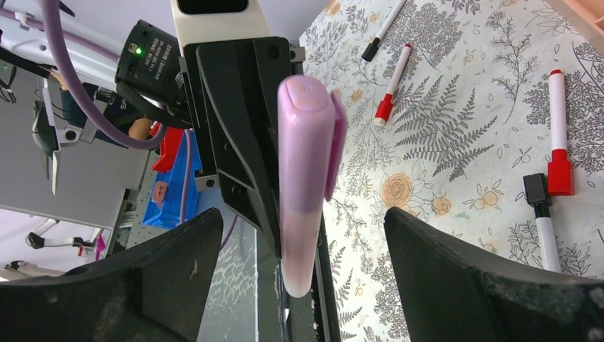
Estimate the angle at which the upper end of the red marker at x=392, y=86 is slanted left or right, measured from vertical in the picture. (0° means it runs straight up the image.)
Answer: Right by 20 degrees.
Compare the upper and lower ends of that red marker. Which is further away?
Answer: Upper.
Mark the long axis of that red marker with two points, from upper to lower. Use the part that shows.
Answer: x=408, y=44 and x=378, y=125
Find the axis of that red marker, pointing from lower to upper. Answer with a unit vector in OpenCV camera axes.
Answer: x=0.37, y=-0.92, z=0.11
